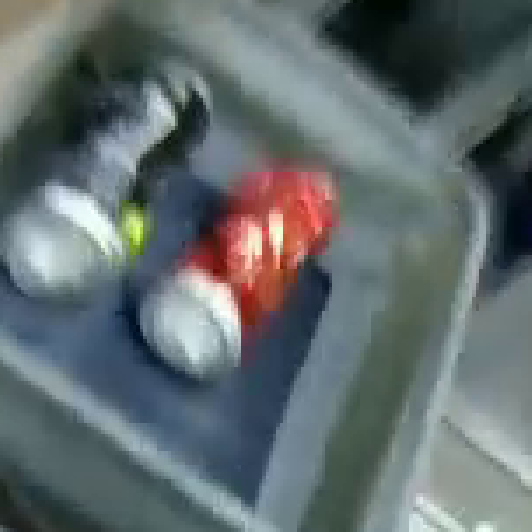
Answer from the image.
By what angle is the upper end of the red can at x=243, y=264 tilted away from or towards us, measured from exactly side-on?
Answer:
away from us by 37°
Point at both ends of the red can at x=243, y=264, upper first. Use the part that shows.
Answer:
x=324, y=171 and x=163, y=360
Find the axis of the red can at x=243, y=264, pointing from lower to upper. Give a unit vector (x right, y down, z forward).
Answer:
[0.50, -0.62, 0.61]
